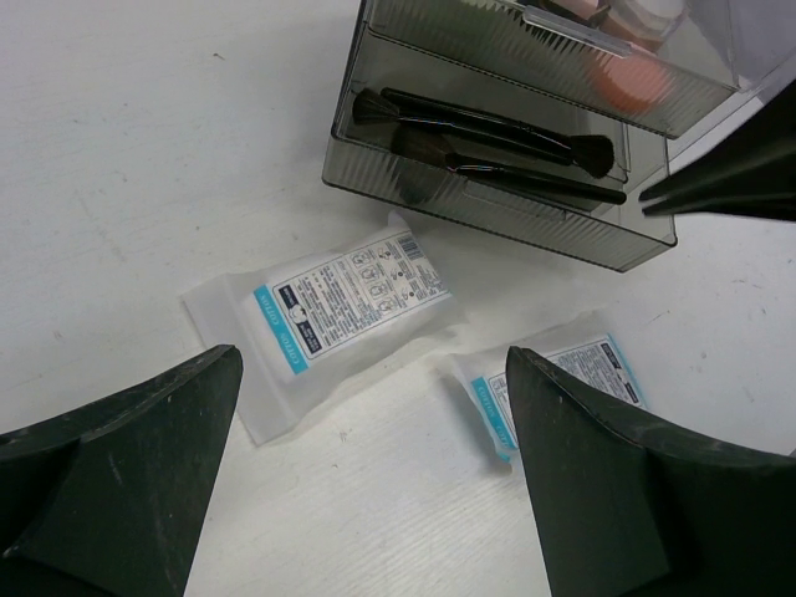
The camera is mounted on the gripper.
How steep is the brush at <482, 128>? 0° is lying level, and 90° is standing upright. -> 2 degrees
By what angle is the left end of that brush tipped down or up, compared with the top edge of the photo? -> Up by 15 degrees
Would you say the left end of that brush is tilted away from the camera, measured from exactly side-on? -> No
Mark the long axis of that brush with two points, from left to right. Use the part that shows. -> <355, 95> and <613, 164>
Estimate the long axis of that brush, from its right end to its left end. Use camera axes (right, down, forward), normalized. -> x=-0.96, y=-0.19, z=-0.19
